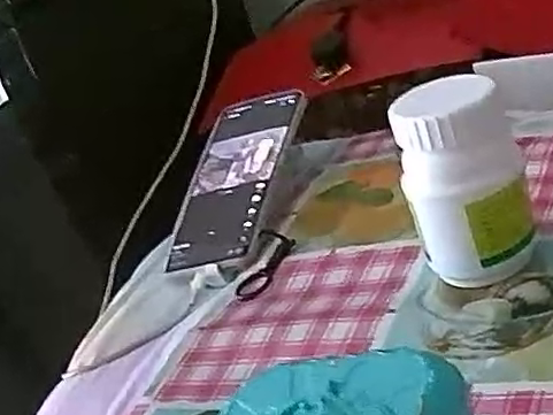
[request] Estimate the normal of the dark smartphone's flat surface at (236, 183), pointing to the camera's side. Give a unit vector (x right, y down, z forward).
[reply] [-0.43, -0.59, -0.69]
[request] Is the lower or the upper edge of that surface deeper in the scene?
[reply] upper
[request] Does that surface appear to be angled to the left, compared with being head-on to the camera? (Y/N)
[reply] Y
